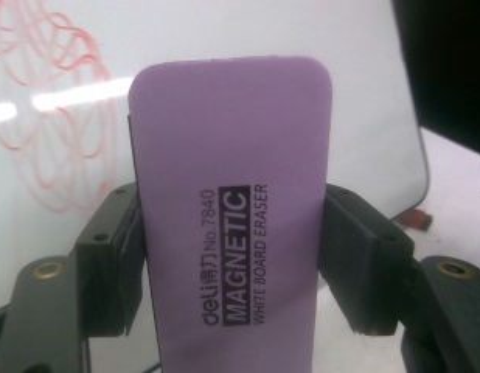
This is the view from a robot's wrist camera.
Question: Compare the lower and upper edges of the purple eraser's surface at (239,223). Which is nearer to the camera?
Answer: The upper edge

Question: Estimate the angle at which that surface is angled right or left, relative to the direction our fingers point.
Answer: Right by 1°

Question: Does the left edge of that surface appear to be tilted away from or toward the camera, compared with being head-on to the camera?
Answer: Toward the camera

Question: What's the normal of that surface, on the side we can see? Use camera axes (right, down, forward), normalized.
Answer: [0.14, 0.23, -0.96]

